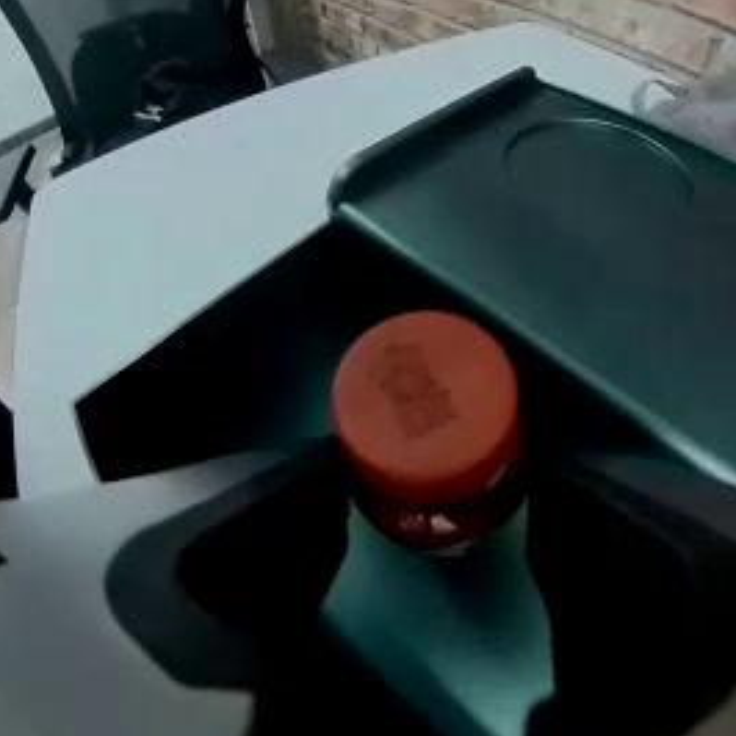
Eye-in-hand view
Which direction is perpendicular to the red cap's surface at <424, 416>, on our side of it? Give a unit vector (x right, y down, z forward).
x=-0.26, y=-0.20, z=-0.95
